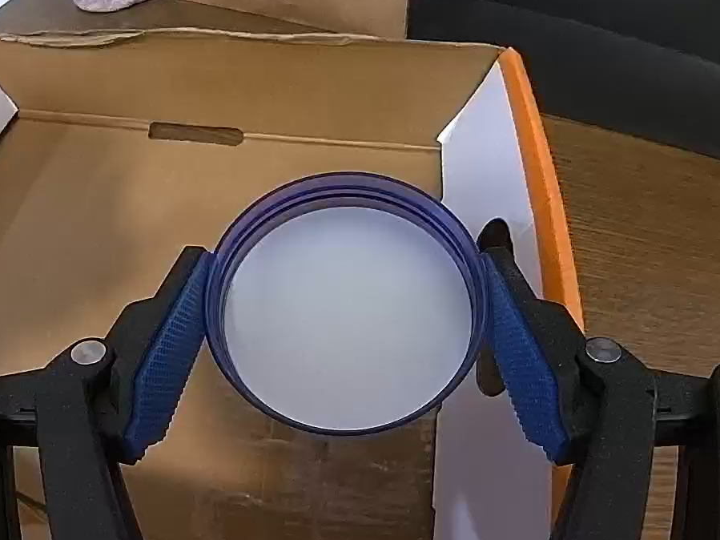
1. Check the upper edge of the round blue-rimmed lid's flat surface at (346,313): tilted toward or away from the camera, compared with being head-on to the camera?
Away.
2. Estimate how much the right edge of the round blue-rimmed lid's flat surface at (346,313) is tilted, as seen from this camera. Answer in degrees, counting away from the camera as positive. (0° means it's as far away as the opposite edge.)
-2
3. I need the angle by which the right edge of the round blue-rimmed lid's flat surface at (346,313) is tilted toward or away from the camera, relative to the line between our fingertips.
2° toward.
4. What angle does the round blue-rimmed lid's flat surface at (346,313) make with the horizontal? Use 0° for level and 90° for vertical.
12°.
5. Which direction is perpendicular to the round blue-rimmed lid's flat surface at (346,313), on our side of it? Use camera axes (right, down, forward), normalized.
[-0.01, -0.31, -0.95]
